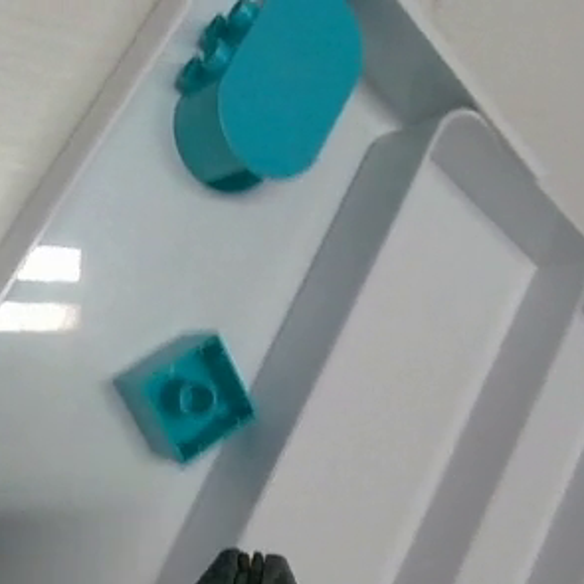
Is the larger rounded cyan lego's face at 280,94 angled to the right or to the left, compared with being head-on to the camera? Right
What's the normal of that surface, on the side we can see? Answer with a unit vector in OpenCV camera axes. (0.50, 0.00, -0.87)
